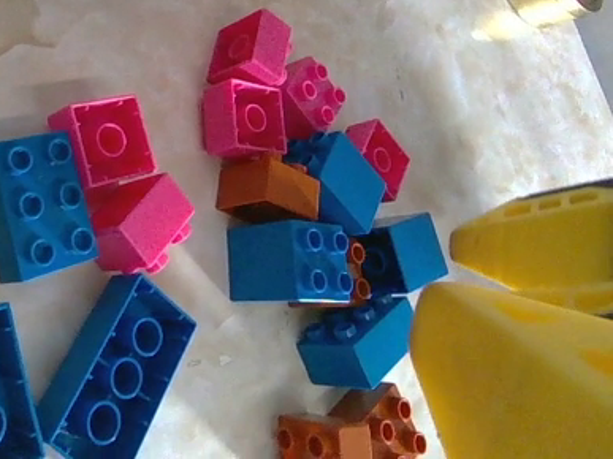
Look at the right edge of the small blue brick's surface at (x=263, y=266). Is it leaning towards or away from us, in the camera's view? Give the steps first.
Normal (right, down, forward): (-0.67, -0.04, -0.74)
Result: towards us
